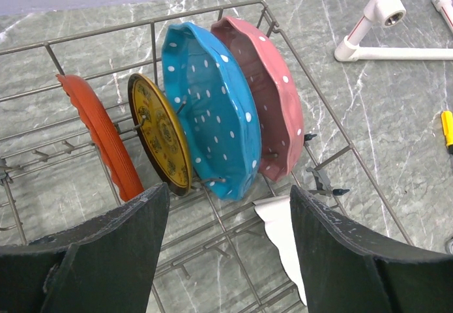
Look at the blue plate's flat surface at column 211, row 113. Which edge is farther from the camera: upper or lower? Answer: The lower edge
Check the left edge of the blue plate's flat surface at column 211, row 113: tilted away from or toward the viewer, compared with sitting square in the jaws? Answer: Away from the viewer
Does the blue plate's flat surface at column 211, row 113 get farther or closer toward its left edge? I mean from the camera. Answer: Farther
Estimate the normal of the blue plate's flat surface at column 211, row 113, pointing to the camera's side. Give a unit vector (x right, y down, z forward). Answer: [-0.87, 0.33, -0.37]
